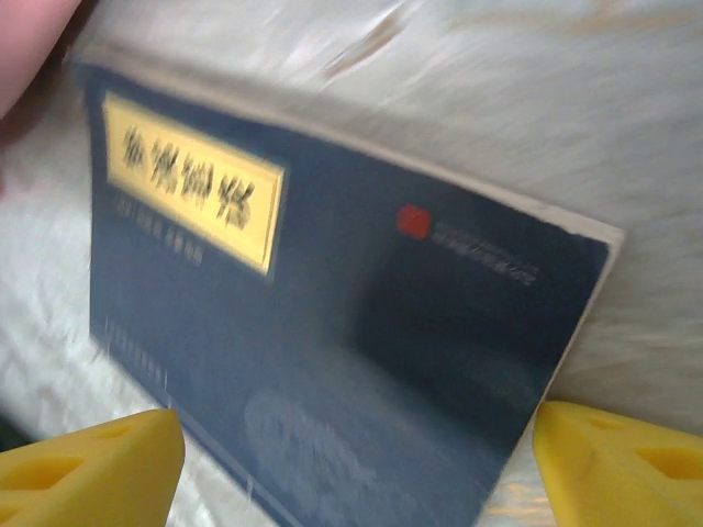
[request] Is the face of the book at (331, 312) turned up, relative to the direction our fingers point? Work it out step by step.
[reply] Normal (right, down, forward): (-0.56, 0.15, -0.81)
Fingers: (0.00, -0.42, 0.91)
Result: Yep.
